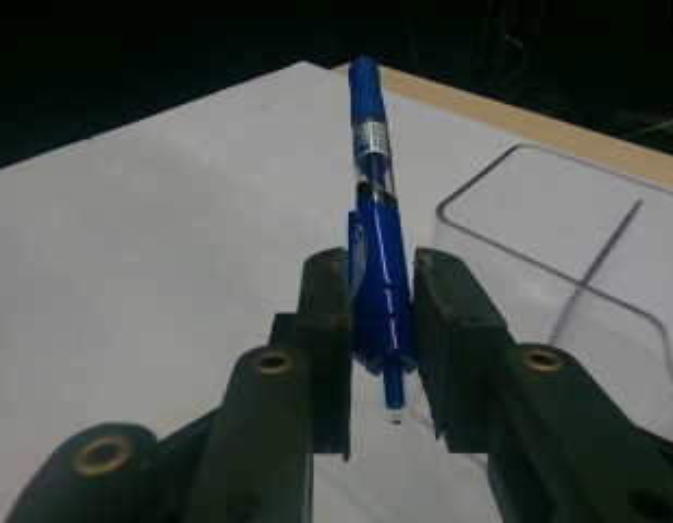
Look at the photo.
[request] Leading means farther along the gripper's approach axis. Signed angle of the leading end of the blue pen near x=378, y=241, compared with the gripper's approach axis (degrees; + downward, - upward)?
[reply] -36
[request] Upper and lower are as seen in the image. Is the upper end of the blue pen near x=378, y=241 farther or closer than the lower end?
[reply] farther
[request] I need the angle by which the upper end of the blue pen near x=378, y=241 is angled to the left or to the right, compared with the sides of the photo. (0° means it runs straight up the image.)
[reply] left by 4 deg
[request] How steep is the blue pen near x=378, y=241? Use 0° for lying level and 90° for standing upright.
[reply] 12 deg
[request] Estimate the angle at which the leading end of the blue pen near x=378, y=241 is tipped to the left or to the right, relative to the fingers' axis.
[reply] 0 deg
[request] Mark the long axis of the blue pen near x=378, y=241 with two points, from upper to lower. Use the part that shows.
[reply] x=365, y=57 and x=390, y=422
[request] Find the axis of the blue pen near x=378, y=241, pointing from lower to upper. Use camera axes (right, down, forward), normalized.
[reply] x=0.00, y=-0.81, z=0.59
